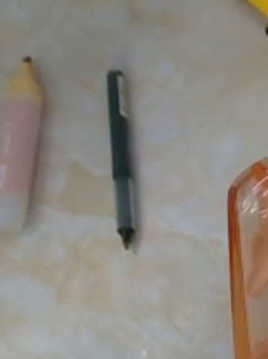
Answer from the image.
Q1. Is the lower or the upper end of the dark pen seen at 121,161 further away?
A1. The upper end

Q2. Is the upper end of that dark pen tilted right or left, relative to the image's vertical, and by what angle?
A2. Left by 4°

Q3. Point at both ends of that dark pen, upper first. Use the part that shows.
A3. 115,71 and 128,247

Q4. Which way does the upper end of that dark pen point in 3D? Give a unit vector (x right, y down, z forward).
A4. x=-0.05, y=-0.87, z=0.50

